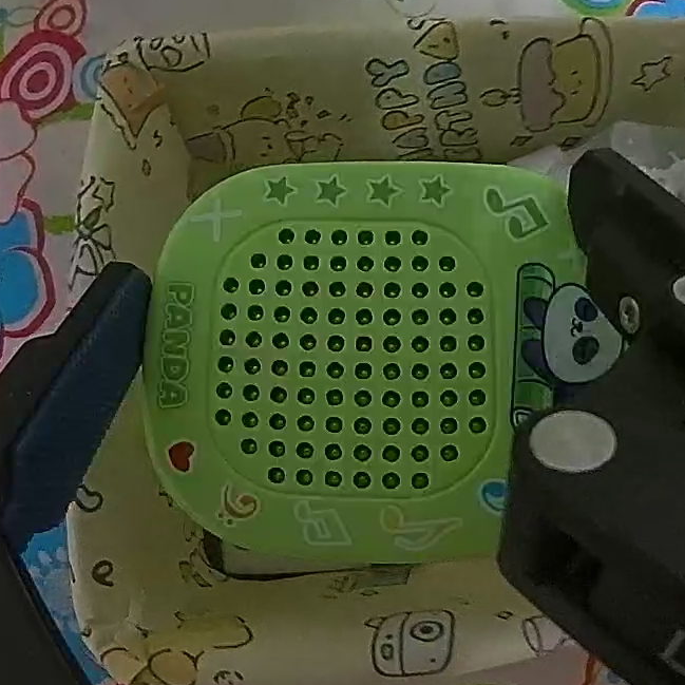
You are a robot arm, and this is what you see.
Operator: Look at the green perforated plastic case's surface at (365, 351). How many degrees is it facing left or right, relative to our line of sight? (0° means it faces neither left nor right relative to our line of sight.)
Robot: Left by 3 degrees.
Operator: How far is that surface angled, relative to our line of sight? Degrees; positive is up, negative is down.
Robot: 6
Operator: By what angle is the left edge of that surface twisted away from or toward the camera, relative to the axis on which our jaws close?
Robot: Away by 1 degree.
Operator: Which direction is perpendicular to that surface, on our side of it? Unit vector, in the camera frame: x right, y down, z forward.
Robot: [-0.09, -0.12, -0.99]
